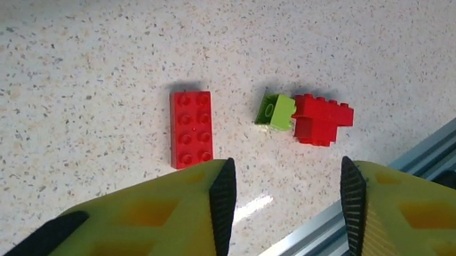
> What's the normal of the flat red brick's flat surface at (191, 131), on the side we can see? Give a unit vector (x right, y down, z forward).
(0.30, 0.01, -0.95)
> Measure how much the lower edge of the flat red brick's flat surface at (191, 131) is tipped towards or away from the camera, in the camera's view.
Away by 1 degree.
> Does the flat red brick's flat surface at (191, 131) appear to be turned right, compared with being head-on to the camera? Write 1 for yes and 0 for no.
1
